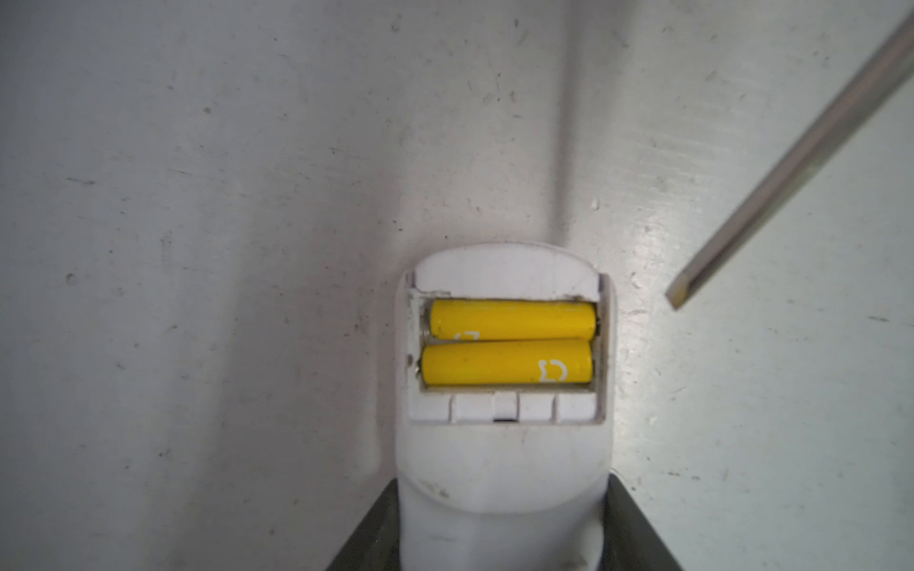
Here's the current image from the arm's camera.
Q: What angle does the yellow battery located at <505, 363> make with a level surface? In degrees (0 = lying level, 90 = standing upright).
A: 0°
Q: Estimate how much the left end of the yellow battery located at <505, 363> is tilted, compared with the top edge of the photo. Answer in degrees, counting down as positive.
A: 1
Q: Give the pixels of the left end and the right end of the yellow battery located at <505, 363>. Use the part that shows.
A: <421, 365> and <591, 361>
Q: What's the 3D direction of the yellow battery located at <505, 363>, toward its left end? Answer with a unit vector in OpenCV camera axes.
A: x=-0.99, y=0.04, z=0.11
